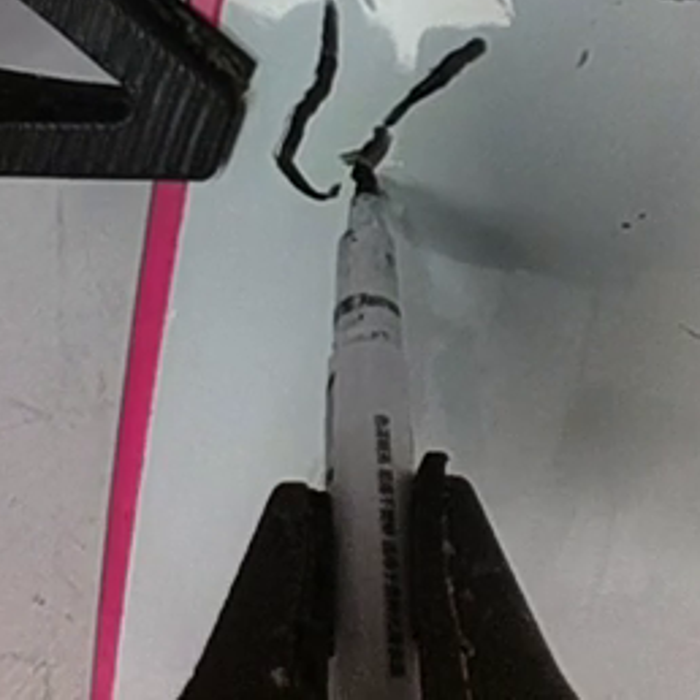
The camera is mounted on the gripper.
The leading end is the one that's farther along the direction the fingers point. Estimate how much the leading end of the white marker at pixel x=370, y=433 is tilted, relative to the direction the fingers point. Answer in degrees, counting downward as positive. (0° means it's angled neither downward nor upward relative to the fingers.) -1
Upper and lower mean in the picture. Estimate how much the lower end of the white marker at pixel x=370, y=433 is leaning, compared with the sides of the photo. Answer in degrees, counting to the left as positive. -1
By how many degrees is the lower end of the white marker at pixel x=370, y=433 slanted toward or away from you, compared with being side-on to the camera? Toward by 43°.
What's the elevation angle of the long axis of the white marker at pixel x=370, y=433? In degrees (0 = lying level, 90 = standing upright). 24°.
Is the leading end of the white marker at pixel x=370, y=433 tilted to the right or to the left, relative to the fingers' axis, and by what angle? Left by 1°.
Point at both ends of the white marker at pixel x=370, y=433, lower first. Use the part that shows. x=377, y=699 and x=364, y=166
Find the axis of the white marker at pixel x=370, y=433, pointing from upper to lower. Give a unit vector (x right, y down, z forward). (0.00, 0.72, -0.70)
